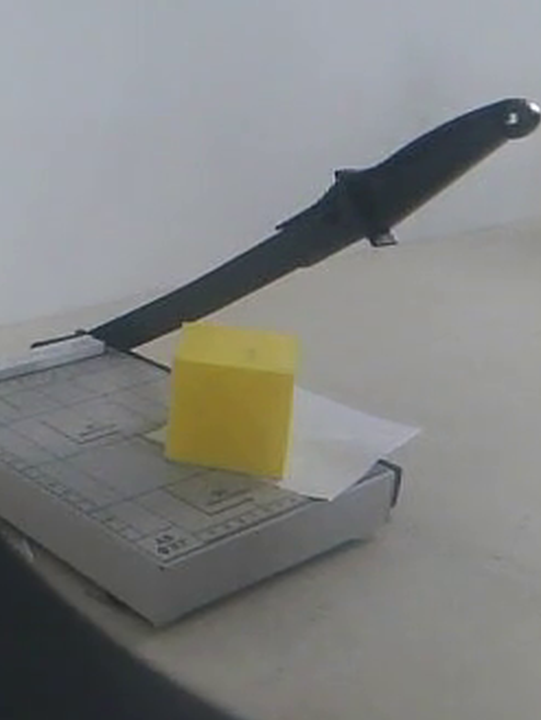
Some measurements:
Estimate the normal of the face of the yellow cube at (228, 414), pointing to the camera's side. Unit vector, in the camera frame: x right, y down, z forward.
(-0.11, 0.35, -0.93)
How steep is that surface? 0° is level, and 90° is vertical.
90°
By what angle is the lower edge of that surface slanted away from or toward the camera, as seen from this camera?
away from the camera by 23°
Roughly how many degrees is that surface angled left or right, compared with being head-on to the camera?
left by 9°
